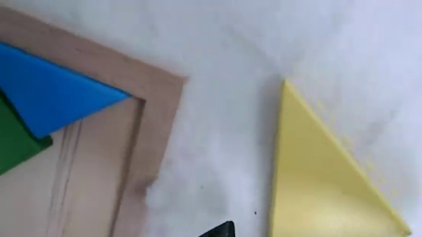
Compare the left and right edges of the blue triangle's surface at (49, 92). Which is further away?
The left edge
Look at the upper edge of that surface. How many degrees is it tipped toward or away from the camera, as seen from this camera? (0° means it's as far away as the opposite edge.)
Toward the camera by 15 degrees
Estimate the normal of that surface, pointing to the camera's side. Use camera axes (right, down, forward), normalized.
[-0.12, 0.27, -0.96]
